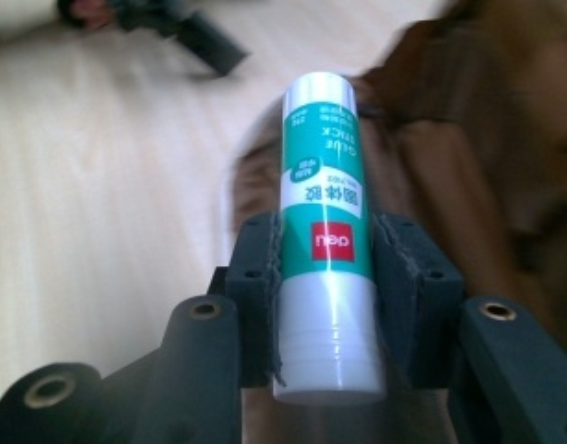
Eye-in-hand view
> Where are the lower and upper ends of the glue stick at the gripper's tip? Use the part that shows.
(324, 404) and (323, 72)
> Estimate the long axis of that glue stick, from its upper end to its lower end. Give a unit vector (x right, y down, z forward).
[-0.05, 0.85, -0.53]
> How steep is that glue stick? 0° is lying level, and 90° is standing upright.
1°.
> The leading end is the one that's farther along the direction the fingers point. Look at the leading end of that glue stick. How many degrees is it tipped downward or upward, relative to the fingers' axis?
41° upward.
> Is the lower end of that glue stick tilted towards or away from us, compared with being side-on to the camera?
Towards us.
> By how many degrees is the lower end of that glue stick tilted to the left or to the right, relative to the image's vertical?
0°.
